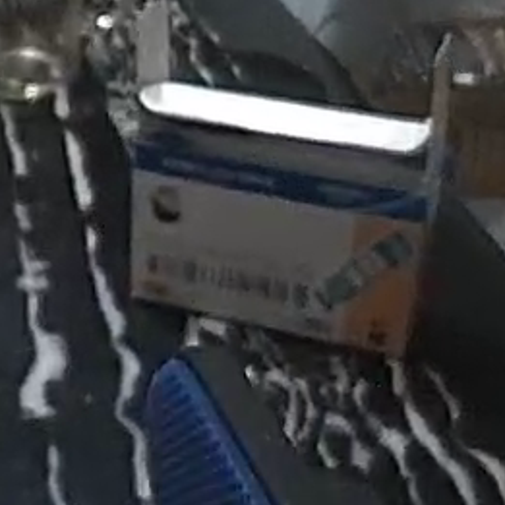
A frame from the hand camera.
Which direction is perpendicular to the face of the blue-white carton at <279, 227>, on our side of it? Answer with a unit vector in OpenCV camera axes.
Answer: (-0.32, 0.47, -0.82)
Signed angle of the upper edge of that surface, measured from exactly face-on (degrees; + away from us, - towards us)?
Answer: -28
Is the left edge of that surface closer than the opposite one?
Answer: Nope
